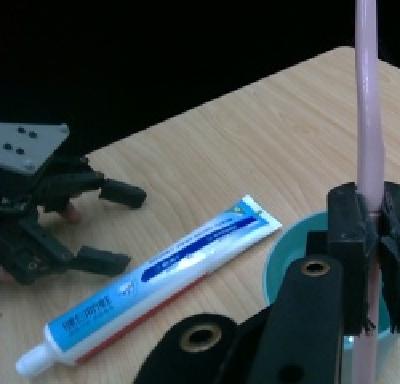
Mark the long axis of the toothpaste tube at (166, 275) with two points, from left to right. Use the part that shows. (21, 375) and (267, 206)
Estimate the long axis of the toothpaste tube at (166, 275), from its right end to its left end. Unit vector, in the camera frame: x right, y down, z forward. [-0.82, 0.51, -0.26]
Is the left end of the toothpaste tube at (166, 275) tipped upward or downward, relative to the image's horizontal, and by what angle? 34° down
